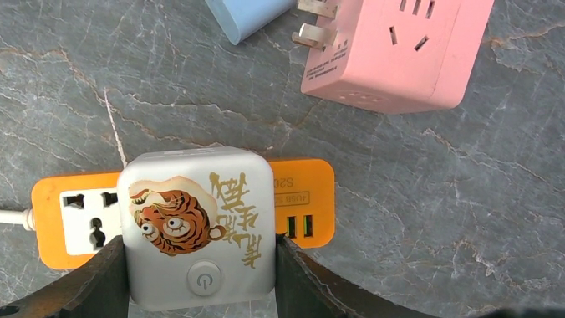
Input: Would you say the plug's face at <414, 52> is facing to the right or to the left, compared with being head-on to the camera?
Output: right
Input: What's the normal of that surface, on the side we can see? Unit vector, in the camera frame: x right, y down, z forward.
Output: (0.27, 0.07, -0.96)
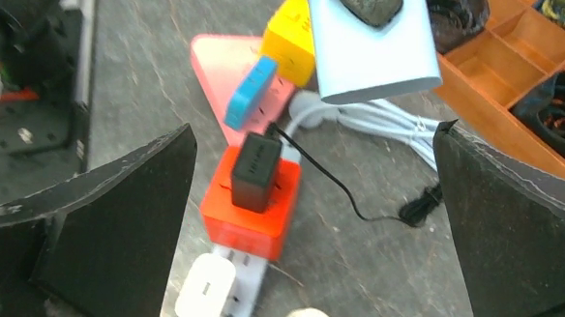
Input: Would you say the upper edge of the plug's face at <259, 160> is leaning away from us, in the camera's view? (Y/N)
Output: Y
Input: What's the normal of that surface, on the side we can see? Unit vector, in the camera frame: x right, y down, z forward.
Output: (0.02, -0.46, -0.89)
